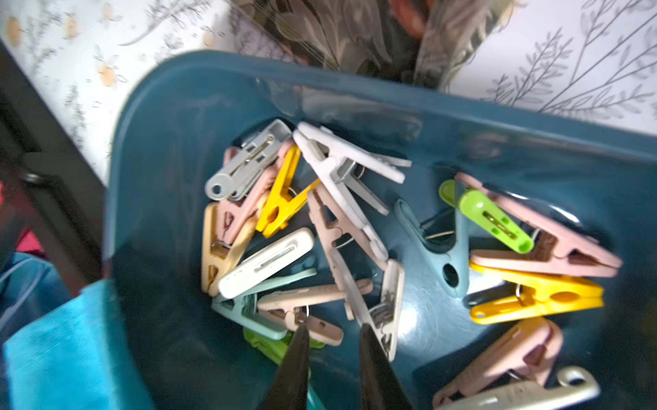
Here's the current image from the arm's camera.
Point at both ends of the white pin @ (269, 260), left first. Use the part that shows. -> (219, 292) and (312, 233)
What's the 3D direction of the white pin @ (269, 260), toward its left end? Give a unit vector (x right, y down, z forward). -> (-0.86, 0.50, -0.03)
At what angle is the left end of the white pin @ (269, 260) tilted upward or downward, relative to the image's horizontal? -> 32 deg downward
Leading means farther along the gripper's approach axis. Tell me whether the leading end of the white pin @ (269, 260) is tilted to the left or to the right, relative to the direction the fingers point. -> to the right
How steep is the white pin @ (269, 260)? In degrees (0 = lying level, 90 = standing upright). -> 17 deg
